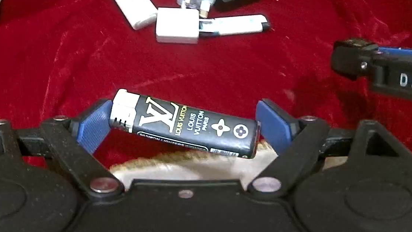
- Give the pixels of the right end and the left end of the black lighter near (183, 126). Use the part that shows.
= (257, 144) and (110, 104)
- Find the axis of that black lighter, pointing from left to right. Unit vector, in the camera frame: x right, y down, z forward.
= (0.97, 0.25, 0.01)
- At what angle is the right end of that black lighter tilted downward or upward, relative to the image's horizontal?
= 15 degrees down
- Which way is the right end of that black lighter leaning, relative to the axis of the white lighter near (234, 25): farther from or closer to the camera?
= closer
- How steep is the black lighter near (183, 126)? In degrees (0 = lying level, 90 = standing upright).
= 5 degrees
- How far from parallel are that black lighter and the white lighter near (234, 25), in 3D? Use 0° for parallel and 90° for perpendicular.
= 27 degrees
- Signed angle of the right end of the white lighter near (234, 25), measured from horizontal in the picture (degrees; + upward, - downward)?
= 5
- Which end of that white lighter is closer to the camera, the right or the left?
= left
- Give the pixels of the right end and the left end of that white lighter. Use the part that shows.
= (269, 22) and (199, 28)
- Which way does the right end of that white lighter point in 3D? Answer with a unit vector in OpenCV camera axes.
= (0.96, -0.15, 0.24)
